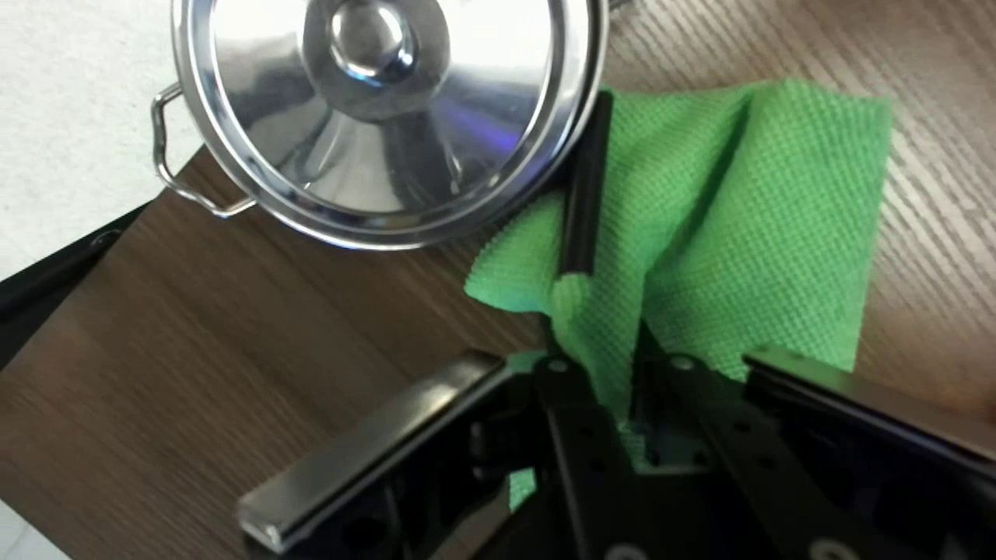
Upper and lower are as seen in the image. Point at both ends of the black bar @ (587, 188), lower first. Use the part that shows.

(572, 280) and (602, 91)

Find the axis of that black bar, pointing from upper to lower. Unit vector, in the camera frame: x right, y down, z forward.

(-0.18, 0.96, -0.21)

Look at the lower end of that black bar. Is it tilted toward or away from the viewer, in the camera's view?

Toward the viewer.

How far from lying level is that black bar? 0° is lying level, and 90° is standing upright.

25 degrees.

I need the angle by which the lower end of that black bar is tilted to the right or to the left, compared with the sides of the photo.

To the left by 9 degrees.

